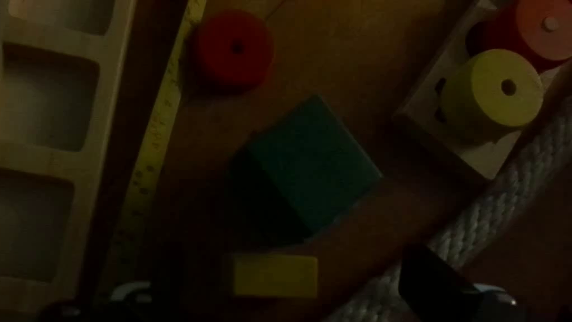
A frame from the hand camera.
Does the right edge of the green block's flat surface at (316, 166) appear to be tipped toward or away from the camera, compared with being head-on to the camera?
Away from the camera
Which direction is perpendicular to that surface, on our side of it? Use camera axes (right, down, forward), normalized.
x=0.31, y=-0.28, z=-0.91
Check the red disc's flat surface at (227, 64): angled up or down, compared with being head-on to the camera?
Up
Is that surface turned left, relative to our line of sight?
No
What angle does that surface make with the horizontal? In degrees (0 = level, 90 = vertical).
1 degree
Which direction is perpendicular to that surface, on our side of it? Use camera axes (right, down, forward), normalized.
x=0.32, y=-0.27, z=-0.91
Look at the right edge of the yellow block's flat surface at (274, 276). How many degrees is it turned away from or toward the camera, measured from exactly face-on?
16 degrees away from the camera
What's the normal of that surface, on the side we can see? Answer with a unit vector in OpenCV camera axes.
x=0.30, y=-0.27, z=-0.91
